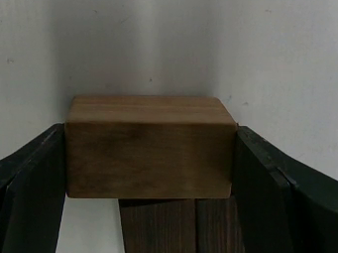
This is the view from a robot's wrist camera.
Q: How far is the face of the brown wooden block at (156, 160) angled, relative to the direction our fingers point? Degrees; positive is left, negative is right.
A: -6
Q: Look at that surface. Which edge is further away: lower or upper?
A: the lower edge
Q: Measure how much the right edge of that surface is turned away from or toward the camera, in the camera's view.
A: away from the camera by 5°
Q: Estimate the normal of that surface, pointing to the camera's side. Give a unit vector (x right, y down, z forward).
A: (0.11, 0.38, -0.92)
